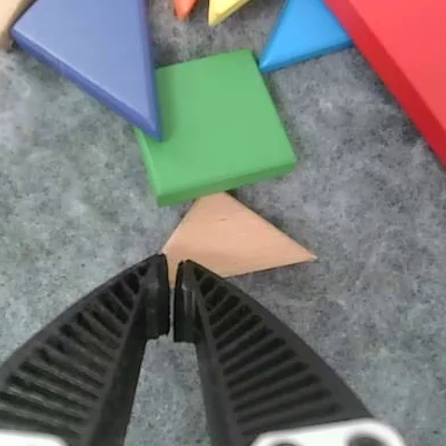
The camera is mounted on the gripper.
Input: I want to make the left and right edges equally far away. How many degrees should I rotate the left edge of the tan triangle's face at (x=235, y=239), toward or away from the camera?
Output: Turn it 10° away from the camera
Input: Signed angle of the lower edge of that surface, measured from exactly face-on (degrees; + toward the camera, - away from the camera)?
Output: 0
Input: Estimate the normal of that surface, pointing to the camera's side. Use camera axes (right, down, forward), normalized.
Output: (0.16, -0.04, -0.99)
